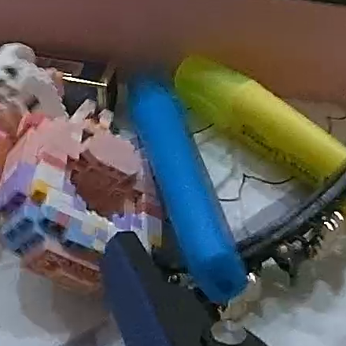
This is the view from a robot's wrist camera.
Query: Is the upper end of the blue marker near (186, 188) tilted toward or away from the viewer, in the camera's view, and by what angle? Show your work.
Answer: Ends: upper (139, 74); lower (225, 304)
Axis, lower to upper (right, down, forward): x=-0.25, y=-0.64, z=0.73
Result: 48 deg away
